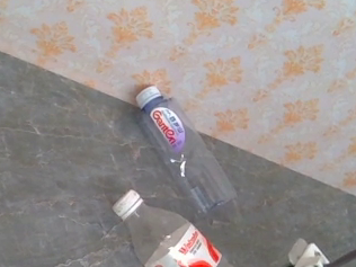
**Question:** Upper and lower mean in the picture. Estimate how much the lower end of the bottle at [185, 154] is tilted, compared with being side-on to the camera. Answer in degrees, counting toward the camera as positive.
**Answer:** 5

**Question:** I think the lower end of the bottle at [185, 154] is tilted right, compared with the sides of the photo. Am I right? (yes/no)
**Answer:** yes

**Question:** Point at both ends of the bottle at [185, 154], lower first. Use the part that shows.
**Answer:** [226, 221] and [144, 89]

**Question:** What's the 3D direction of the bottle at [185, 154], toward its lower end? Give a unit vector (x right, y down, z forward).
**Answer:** (0.53, 0.84, -0.14)

